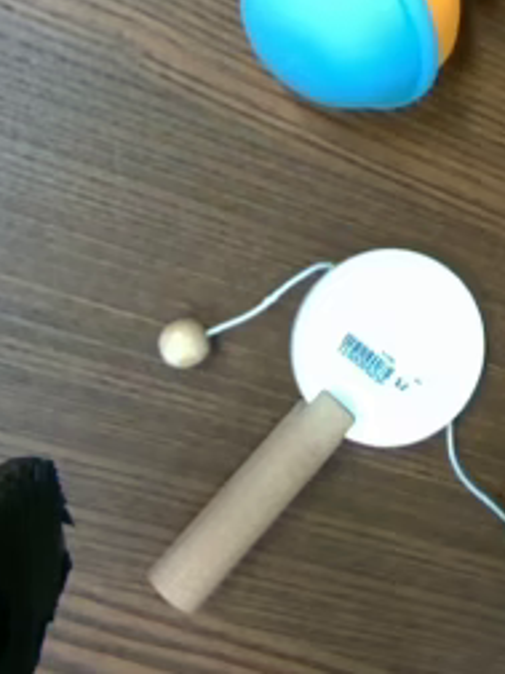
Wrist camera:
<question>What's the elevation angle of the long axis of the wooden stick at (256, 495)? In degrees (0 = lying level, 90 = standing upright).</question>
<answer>6 degrees</answer>
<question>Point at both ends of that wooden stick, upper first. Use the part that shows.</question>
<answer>(337, 401) and (166, 599)</answer>
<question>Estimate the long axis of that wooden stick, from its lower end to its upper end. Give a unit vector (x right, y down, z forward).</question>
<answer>x=0.67, y=-0.74, z=0.02</answer>
